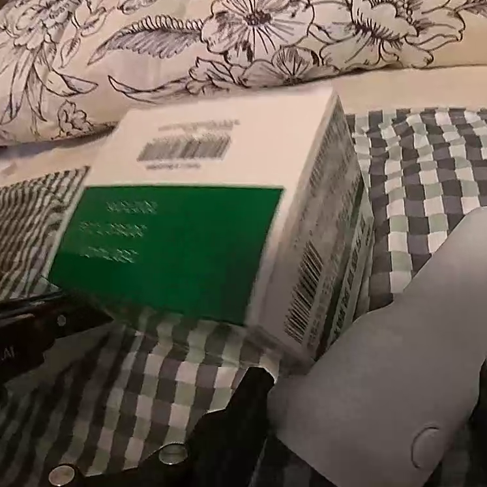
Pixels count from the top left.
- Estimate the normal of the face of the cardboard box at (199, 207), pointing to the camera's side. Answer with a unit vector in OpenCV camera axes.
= (-0.43, -0.47, -0.77)
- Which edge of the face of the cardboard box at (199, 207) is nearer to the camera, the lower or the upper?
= Lower
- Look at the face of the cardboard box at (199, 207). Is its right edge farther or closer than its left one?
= Closer
